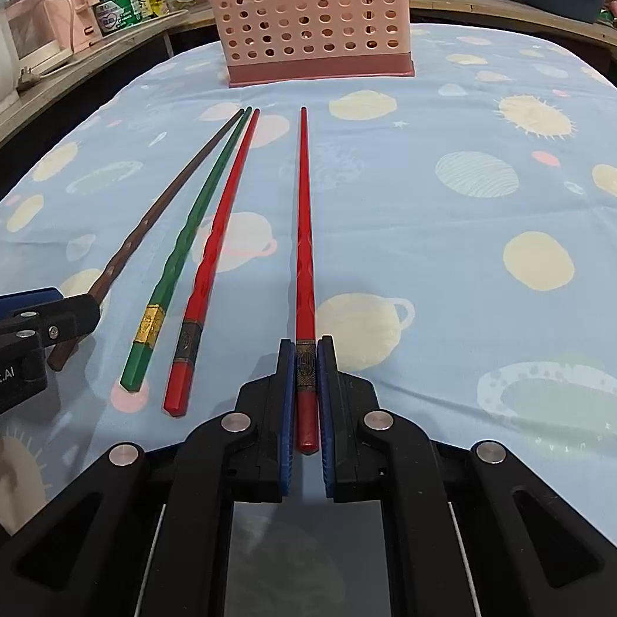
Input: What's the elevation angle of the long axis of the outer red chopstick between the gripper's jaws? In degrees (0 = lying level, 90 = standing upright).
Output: 3°
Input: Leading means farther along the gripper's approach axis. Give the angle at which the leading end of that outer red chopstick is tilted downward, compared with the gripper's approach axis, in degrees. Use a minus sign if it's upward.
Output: -30
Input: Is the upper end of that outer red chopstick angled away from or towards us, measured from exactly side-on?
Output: Away from us
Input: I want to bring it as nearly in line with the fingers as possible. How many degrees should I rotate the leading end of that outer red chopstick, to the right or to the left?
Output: Turn it to the right by 1°
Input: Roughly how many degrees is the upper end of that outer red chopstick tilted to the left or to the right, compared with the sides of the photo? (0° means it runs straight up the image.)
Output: To the left by 1°
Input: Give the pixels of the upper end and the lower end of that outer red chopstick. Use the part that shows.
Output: 302,107 and 308,454
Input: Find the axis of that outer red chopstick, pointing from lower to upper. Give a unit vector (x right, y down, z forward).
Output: x=-0.02, y=-0.79, z=0.61
